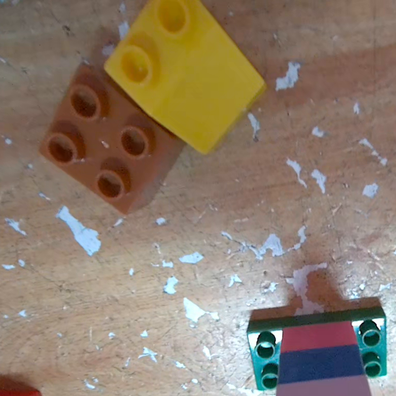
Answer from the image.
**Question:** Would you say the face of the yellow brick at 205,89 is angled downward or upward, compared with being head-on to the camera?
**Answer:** downward

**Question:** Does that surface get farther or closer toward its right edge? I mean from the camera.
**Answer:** farther

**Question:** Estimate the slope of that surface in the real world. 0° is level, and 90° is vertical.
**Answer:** 44°

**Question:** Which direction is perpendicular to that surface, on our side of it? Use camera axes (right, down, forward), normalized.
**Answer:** (0.34, 0.58, -0.74)

